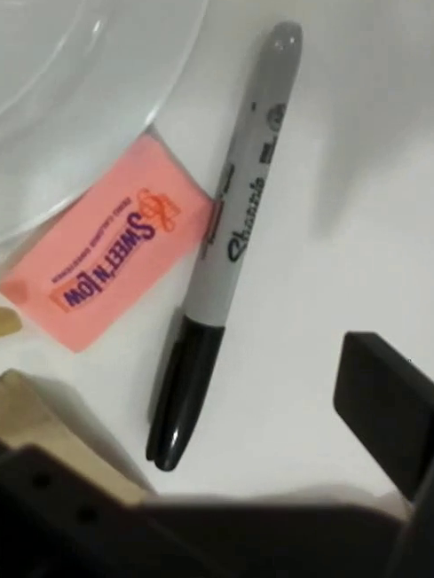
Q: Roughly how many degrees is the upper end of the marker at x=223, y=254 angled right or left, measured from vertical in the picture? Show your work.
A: Ends: upper x=290, y=22; lower x=160, y=469
Result: right by 16 degrees
